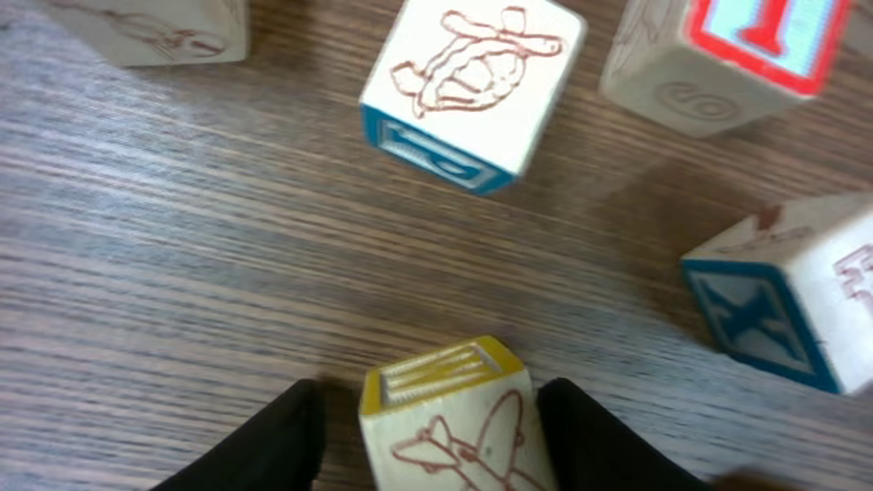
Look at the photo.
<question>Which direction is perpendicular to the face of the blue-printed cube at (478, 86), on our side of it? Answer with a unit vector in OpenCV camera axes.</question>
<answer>x=0.08, y=-0.01, z=-1.00</answer>
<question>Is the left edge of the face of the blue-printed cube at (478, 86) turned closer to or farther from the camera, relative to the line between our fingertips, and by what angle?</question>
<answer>Closer by 5°</answer>
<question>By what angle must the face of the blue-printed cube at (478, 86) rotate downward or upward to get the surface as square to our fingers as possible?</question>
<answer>Turn it down by 27°</answer>
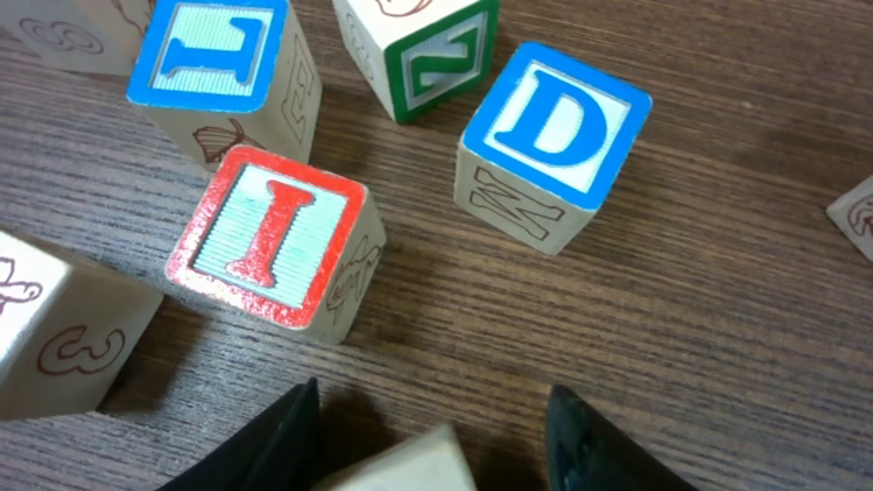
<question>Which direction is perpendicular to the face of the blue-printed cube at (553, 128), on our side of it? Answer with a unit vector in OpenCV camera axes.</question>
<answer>x=-0.02, y=-0.28, z=-0.96</answer>
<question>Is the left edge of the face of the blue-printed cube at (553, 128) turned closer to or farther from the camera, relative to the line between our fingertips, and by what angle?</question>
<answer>Farther by 2°</answer>
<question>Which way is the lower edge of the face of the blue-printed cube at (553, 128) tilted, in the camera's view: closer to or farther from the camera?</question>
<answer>Closer</answer>
